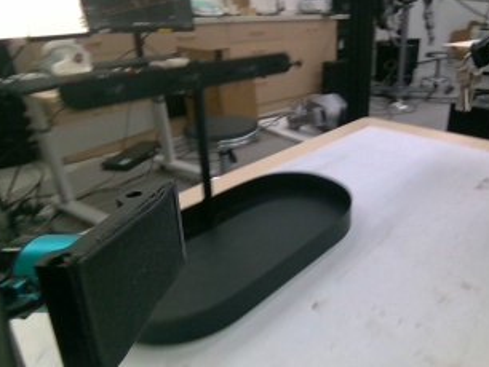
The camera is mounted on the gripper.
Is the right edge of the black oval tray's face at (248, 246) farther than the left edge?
No.
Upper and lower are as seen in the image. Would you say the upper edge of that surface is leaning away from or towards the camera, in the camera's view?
Away from the camera.
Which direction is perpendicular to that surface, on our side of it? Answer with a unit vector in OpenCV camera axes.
[-0.08, -0.89, -0.46]
